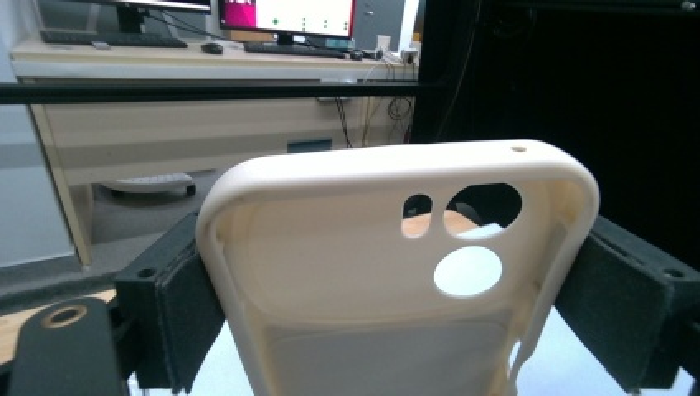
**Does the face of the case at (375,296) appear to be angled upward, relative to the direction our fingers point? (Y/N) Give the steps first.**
Normal (right, down, forward): [0.09, 0.44, -0.89]
Fingers: [0.00, -0.30, 0.95]
Result: N

